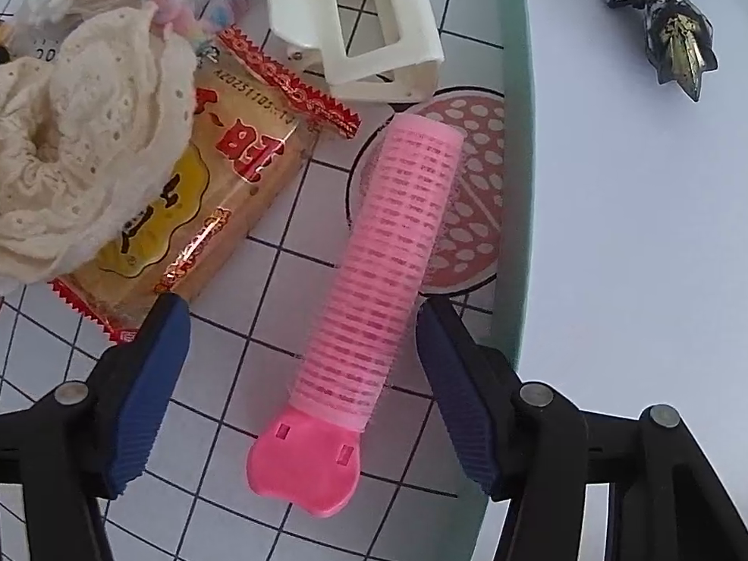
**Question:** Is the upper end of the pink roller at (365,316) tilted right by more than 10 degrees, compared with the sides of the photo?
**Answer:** yes

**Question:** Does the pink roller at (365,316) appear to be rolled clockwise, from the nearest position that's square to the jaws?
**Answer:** yes

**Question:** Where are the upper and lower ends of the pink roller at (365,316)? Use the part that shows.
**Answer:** (434,120) and (282,503)

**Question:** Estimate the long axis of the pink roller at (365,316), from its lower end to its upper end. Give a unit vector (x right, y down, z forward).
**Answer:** [0.35, -0.93, 0.08]

